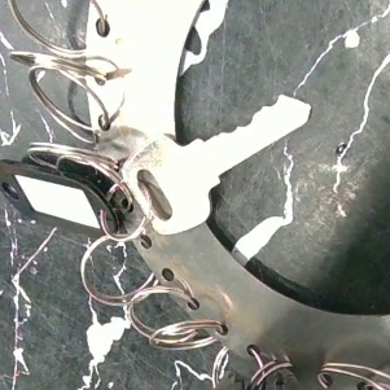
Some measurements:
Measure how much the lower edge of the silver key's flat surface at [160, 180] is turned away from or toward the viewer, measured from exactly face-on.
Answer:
14 deg away from the viewer
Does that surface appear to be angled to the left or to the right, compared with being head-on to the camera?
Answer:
To the left
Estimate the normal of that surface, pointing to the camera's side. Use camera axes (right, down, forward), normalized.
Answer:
[-0.52, 0.22, -0.83]
